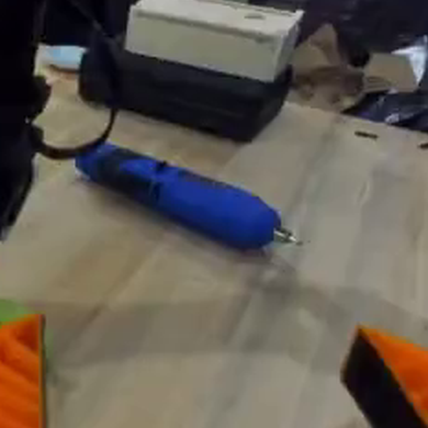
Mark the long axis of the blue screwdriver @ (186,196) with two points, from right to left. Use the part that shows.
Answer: (298,243) and (79,152)
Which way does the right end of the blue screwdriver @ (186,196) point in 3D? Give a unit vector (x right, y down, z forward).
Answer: x=0.84, y=0.37, z=-0.40
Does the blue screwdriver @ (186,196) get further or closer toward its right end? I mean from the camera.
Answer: closer
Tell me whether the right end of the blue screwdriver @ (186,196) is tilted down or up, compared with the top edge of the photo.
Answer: down
